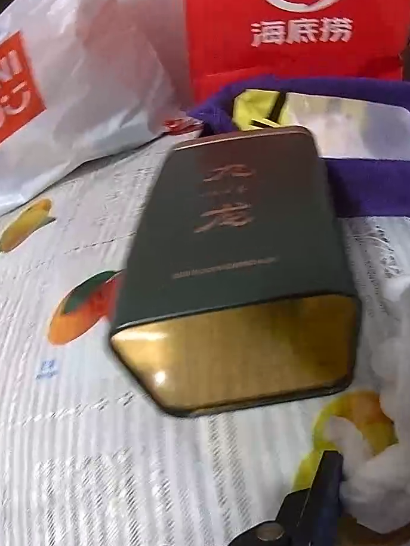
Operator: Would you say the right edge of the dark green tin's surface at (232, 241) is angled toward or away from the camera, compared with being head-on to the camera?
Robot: Toward.
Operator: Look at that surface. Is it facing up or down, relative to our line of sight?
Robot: Up.
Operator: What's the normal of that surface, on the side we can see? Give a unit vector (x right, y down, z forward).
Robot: (-0.24, -0.70, -0.67)
